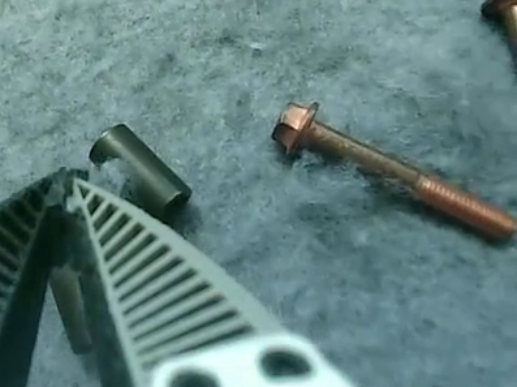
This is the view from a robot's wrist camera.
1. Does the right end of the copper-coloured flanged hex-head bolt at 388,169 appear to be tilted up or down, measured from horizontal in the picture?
Down
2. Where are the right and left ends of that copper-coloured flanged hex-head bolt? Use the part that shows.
514,230 and 280,117
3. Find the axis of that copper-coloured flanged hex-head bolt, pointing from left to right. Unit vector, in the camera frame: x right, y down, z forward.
x=0.89, y=0.46, z=0.00
